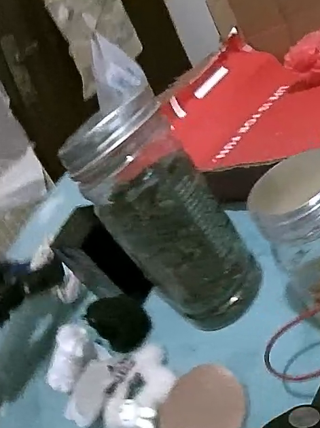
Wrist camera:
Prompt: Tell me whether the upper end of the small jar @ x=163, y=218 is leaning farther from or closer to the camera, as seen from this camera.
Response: Closer to the camera.

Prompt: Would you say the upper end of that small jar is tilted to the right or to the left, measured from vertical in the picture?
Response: To the left.

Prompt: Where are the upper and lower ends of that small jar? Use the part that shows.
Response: x=102, y=109 and x=236, y=320

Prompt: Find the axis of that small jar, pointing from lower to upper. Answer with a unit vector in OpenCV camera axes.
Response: (-0.53, -0.76, -0.39)

